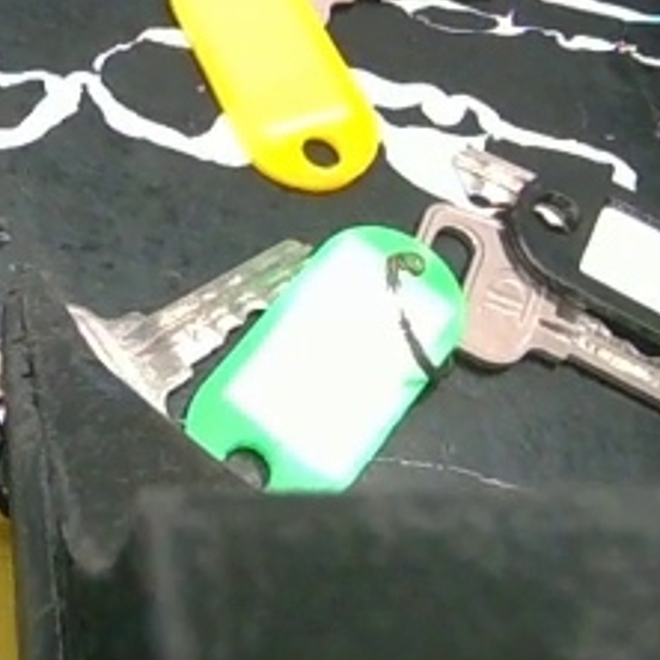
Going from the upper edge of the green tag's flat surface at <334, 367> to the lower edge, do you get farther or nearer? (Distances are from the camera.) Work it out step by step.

Normal (right, down, forward): [0.26, -0.37, -0.89]
Result: Nearer

